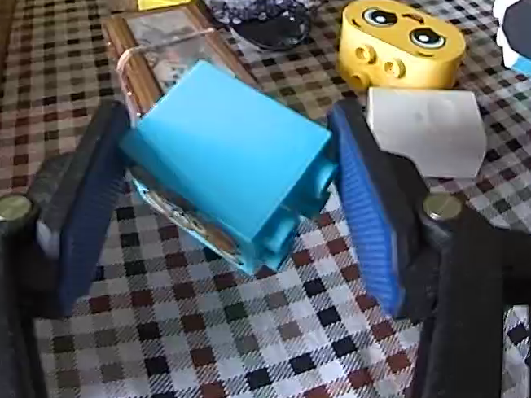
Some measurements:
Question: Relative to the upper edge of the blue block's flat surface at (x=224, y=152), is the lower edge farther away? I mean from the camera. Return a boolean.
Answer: false

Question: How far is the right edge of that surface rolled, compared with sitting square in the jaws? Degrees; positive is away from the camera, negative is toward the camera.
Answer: -5

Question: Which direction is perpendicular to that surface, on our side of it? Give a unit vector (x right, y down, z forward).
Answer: (-0.01, -0.39, -0.92)

